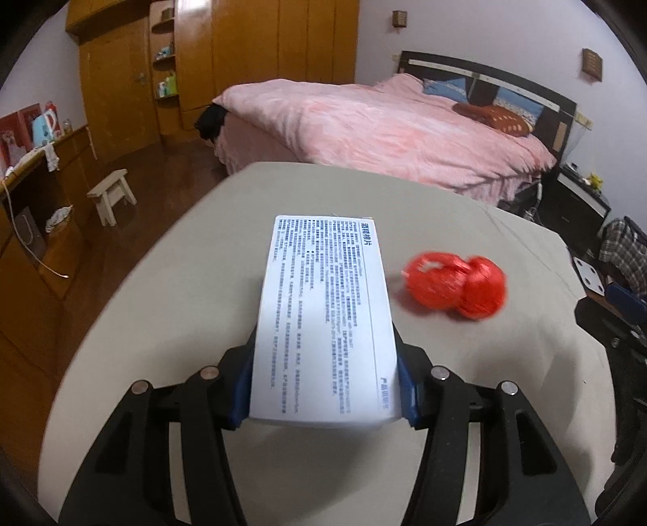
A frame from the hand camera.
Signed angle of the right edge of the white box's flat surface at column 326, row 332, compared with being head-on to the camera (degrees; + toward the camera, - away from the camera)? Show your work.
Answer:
Normal (right, down, forward): x=0.07, y=-0.62, z=-0.78
Result: -5
